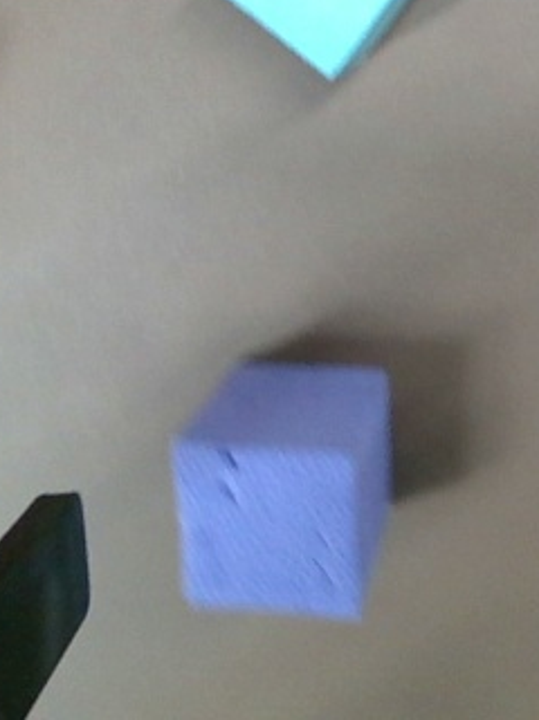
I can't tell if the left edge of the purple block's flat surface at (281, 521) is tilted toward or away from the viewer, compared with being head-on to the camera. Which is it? Away
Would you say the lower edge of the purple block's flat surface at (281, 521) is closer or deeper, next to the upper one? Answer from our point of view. Deeper
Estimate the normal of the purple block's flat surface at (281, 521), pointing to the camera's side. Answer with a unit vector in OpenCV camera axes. [-0.28, 0.43, -0.86]
